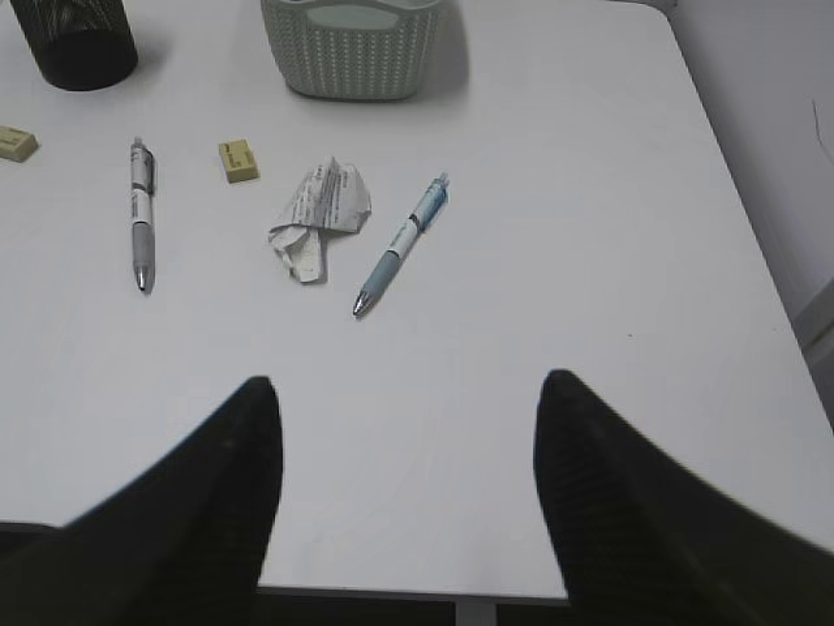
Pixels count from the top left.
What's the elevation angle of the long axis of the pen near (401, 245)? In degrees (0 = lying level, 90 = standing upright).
1 deg
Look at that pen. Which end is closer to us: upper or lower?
lower
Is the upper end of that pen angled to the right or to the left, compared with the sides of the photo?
right
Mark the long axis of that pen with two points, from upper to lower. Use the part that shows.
(449, 175) and (354, 315)
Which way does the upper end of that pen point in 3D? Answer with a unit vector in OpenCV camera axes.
x=0.43, y=-0.71, z=0.56
